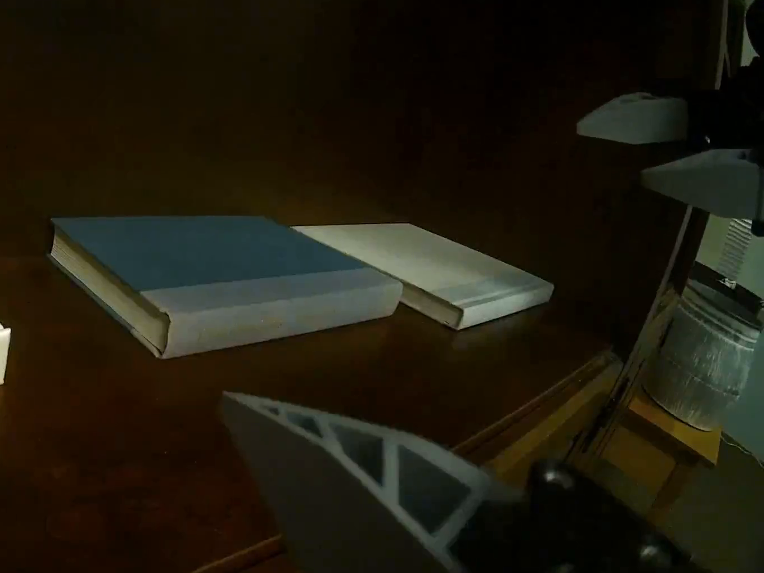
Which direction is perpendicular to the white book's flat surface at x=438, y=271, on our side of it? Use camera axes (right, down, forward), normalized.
x=0.32, y=-0.90, z=-0.29
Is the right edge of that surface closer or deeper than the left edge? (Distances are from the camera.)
Deeper
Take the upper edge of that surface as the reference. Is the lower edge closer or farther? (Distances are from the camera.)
Closer
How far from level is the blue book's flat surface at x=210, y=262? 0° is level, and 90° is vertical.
0°
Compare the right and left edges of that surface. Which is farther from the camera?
The right edge
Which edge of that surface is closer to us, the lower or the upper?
The lower edge
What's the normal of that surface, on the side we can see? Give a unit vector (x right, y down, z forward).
x=0.33, y=-0.90, z=-0.29
